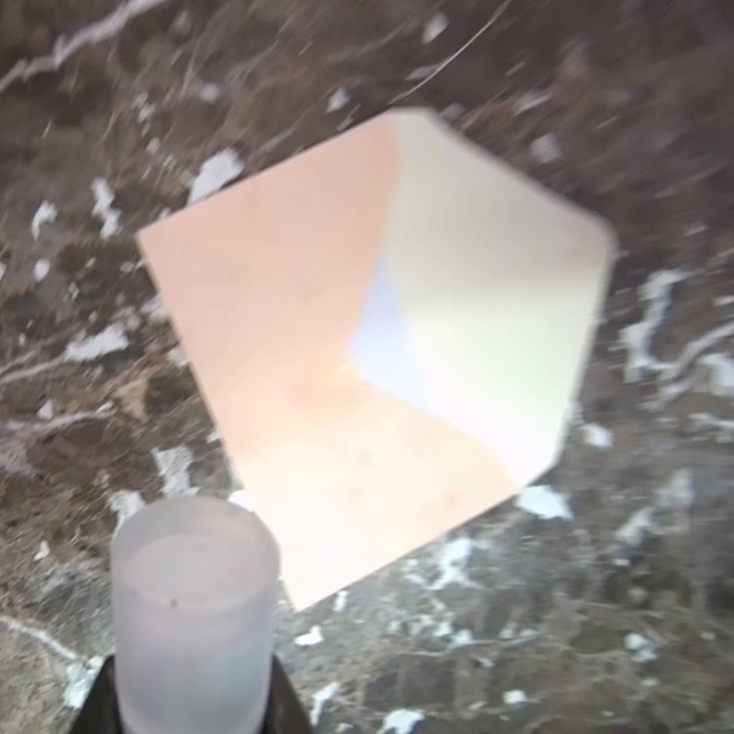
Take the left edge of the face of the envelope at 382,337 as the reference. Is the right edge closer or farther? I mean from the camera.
Farther.
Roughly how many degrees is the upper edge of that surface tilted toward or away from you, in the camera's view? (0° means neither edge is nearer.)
Away by 7°.
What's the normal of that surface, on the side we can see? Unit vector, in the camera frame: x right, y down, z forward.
x=0.45, y=-0.06, z=-0.89
